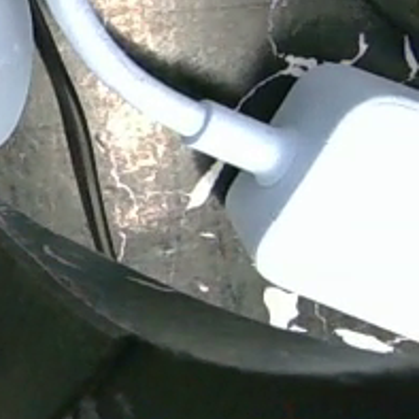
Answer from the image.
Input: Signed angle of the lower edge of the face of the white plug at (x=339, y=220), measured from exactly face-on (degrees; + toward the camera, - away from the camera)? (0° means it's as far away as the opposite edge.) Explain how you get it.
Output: Normal (right, down, forward): [0.24, 0.43, -0.87]
Result: -28
